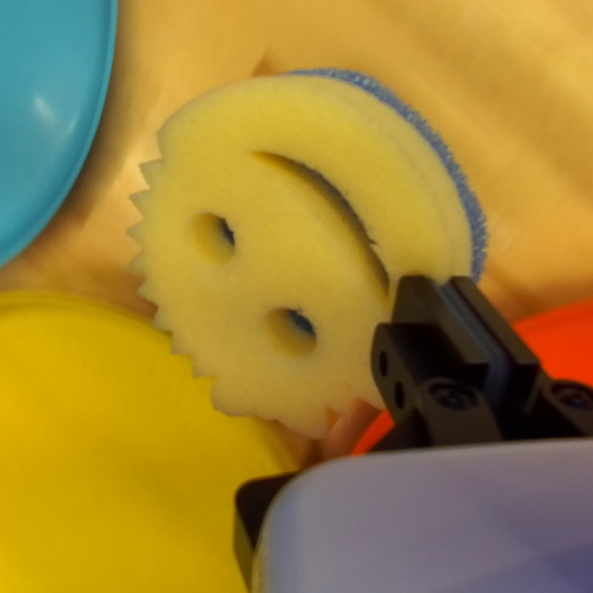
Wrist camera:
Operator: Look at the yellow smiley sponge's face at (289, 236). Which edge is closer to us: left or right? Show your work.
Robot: Normal (right, down, forward): [-0.42, 0.41, -0.81]
Result: right
